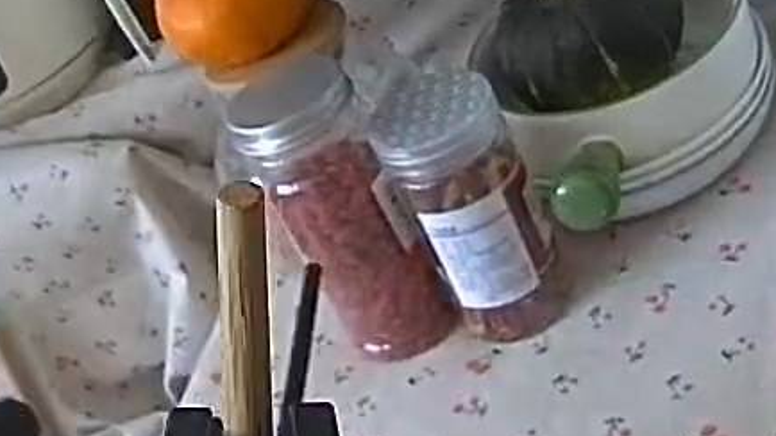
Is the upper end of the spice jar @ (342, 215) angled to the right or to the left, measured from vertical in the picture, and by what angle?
27° left

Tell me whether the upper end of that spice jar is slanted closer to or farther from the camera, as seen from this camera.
Closer

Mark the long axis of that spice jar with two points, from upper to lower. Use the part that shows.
(269, 72) and (413, 357)

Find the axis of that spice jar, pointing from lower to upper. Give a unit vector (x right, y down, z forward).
[-0.38, -0.78, -0.50]

